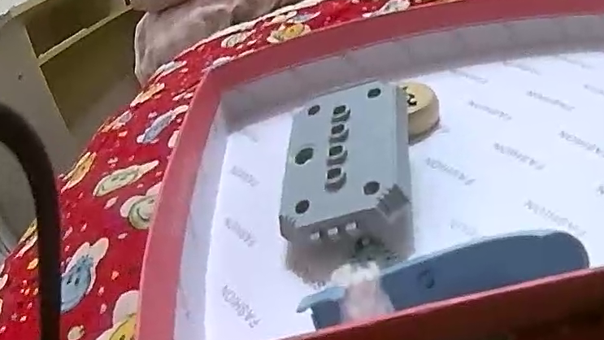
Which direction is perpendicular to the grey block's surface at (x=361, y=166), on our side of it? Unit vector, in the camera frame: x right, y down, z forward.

x=-0.44, y=-0.61, z=-0.66

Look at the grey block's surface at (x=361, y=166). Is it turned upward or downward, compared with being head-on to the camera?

upward

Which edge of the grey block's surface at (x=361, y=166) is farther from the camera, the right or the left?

the left edge

